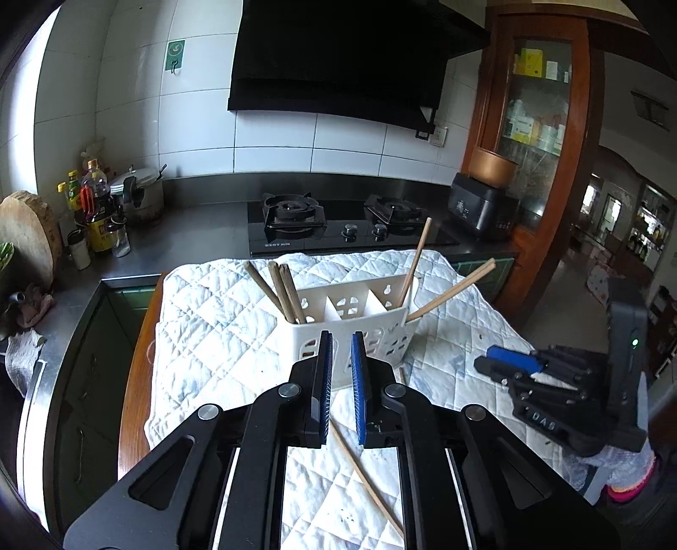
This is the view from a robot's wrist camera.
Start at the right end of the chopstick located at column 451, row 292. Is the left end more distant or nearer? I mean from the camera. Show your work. Ends: left column 406, row 321; right column 495, row 261
Axis, right to left (right, down, forward): x=-0.59, y=0.54, z=0.60
Result: more distant
